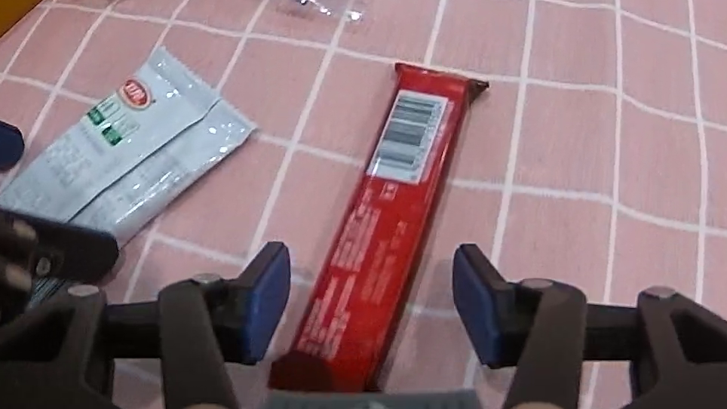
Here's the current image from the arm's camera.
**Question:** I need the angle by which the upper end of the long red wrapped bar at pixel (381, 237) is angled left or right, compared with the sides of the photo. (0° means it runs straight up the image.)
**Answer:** 20 degrees right

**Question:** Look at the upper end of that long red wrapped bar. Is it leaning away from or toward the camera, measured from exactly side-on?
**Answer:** Away

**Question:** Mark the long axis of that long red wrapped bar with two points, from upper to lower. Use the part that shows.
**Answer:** (440, 66) and (319, 405)

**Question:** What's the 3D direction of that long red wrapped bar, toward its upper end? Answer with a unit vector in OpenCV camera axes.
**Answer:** [0.33, -0.86, 0.39]

